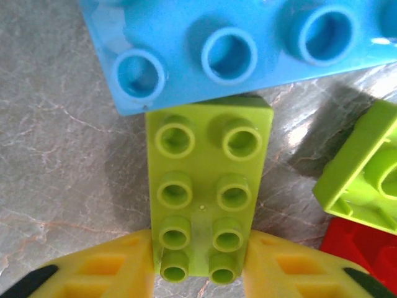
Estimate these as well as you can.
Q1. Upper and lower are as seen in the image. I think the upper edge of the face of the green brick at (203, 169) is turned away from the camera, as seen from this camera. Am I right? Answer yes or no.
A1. No

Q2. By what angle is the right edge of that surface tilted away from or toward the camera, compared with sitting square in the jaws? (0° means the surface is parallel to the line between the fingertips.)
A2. 0 degrees

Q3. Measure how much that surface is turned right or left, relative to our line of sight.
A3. Right by 1 degree

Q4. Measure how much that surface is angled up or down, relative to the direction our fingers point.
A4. Down by 3 degrees

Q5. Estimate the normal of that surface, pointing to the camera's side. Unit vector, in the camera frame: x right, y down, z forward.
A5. (0.00, 0.47, -0.88)

